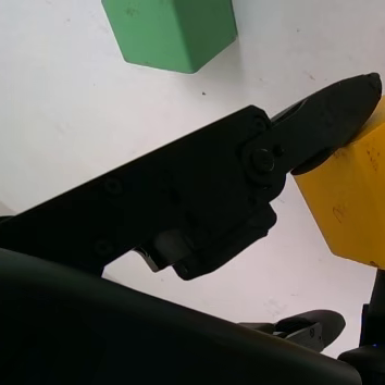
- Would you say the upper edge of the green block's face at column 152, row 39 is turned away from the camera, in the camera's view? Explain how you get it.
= Normal (right, down, forward): x=-0.57, y=0.63, z=-0.53
Result: nope
